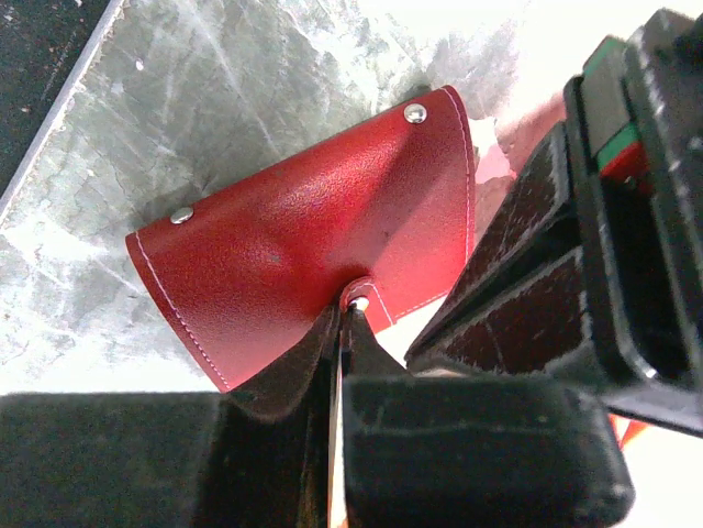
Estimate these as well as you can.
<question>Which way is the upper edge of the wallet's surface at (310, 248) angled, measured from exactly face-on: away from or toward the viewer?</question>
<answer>Toward the viewer.</answer>
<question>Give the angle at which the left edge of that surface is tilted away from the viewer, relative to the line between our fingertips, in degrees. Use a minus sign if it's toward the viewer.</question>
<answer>-22</answer>
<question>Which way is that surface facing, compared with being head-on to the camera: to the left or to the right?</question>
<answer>To the right.</answer>
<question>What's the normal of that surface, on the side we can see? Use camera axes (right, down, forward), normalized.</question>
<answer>(0.37, 0.47, -0.80)</answer>
